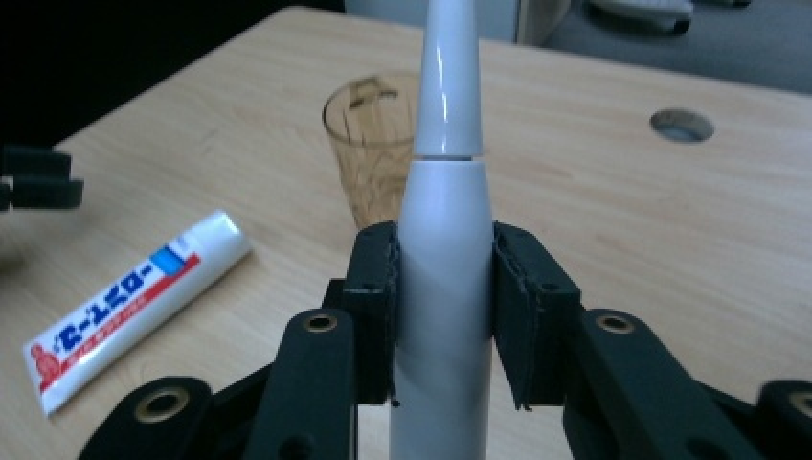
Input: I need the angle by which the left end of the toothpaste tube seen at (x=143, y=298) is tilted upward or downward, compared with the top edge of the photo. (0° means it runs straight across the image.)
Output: Down by 37 deg.
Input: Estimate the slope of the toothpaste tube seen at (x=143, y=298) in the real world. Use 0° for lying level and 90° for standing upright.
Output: 8 deg.
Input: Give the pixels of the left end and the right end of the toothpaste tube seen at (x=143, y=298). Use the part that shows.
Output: (x=18, y=393) and (x=237, y=226)
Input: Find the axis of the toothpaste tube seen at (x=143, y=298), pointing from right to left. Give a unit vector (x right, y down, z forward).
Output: (-0.73, 0.63, -0.26)
